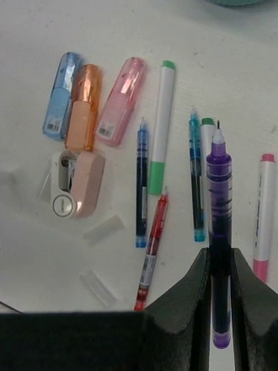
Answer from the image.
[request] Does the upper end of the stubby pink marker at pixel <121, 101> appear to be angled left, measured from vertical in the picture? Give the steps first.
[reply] Ends: upper <139, 58>; lower <104, 143>
Result: No.
